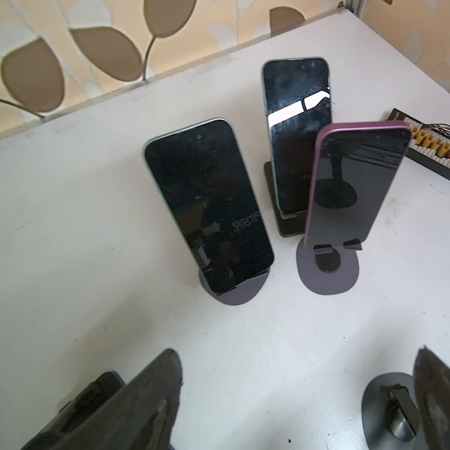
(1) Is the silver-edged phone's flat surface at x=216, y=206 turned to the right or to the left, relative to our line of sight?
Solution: To the right.
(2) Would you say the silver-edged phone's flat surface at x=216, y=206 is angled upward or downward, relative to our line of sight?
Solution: Downward.
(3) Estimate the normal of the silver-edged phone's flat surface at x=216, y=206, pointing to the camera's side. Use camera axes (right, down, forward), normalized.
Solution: [0.23, 0.38, -0.90]
